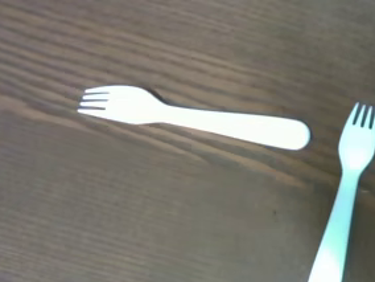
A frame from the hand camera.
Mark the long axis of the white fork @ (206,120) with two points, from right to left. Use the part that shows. (309,139) and (79,96)
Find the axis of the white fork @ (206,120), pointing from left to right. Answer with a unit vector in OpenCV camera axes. x=0.91, y=0.14, z=-0.39
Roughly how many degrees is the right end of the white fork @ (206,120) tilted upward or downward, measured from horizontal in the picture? 10° downward
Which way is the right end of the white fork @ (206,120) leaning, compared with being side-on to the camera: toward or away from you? toward me
